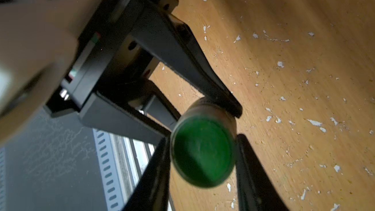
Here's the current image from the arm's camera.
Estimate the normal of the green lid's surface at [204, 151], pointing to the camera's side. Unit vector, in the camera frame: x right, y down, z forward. [-0.18, 0.26, -0.95]
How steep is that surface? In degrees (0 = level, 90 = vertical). 21°.
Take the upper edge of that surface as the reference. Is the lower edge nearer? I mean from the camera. No.
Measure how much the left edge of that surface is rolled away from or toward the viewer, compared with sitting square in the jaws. Away from the viewer by 7°.
